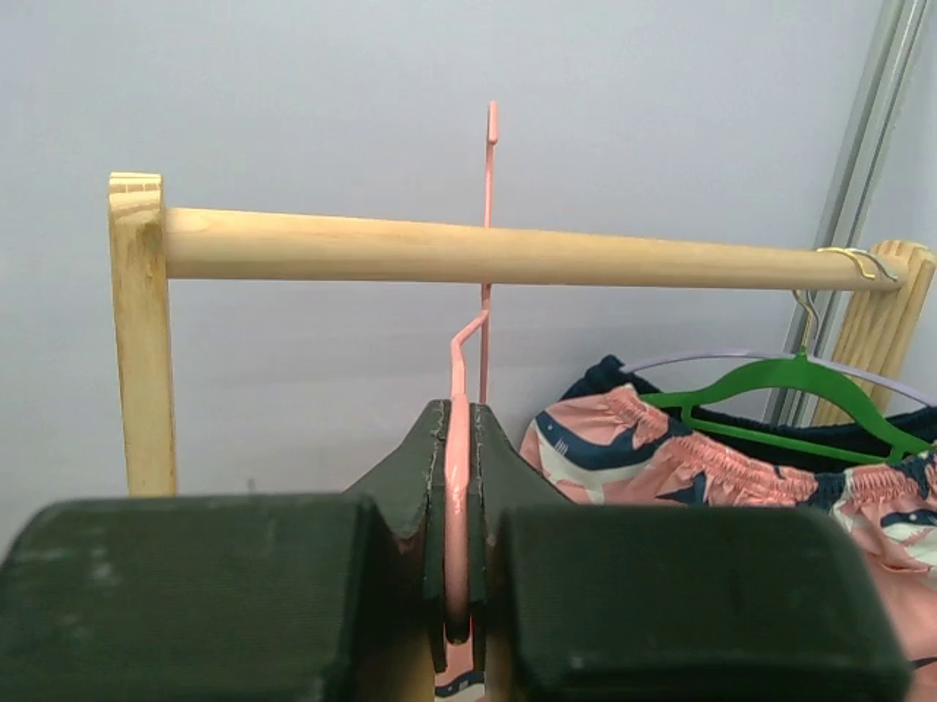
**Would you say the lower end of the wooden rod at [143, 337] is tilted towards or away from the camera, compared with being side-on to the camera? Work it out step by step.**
Ends: lower [153, 497]; upper [133, 174]
Axis, upper to lower (right, down, forward): x=-0.10, y=0.95, z=0.28
Result: Away from the camera

